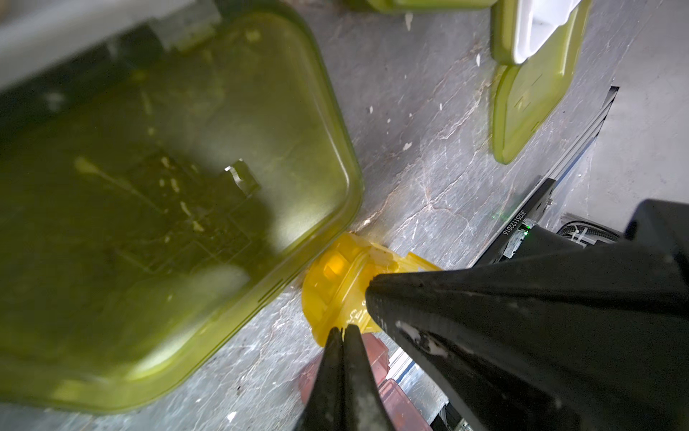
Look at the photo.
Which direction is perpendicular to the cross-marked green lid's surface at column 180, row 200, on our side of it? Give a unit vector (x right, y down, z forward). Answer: [0.61, 0.46, -0.65]
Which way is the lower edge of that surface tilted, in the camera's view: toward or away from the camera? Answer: Away.
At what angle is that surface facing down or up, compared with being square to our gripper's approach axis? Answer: 7 degrees down.
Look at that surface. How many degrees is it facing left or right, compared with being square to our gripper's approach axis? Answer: 37 degrees right.
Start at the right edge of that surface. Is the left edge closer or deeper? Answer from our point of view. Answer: Closer.
